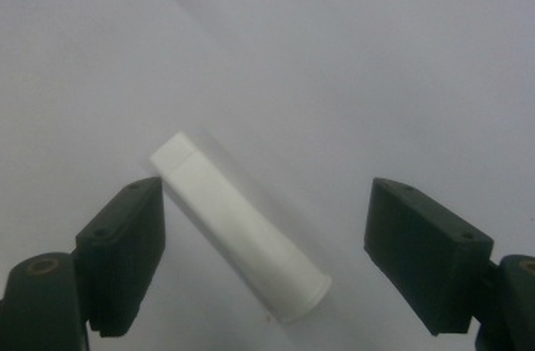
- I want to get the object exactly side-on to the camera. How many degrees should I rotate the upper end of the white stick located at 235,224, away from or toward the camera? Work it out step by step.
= Ends: upper 164,144; lower 310,310
Axis, lower to upper (right, down, forward): x=-0.68, y=-0.73, z=0.08
Result: turn it 2° toward the camera
